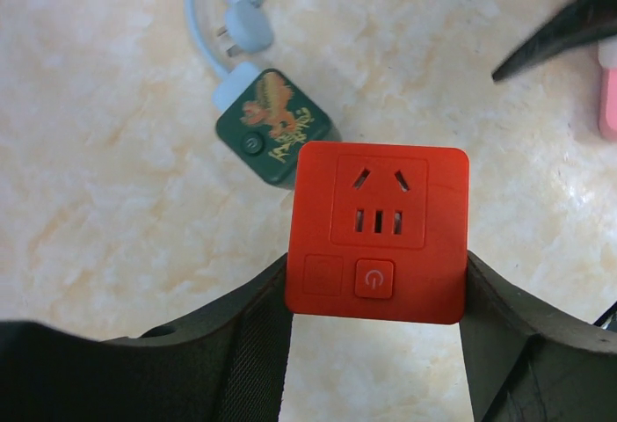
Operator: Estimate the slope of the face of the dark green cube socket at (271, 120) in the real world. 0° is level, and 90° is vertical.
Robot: 1°
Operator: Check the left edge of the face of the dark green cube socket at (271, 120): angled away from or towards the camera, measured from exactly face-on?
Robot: Away
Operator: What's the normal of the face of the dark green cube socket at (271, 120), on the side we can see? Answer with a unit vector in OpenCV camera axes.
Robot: (-0.22, -0.01, -0.98)
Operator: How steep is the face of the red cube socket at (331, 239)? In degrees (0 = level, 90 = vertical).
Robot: 10°
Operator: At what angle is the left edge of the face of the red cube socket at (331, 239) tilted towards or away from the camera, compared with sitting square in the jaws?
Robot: Away by 1°
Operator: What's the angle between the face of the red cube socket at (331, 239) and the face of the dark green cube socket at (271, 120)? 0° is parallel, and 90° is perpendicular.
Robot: 10°
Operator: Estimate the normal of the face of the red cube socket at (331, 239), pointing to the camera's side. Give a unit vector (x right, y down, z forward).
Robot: (-0.20, -0.18, -0.96)
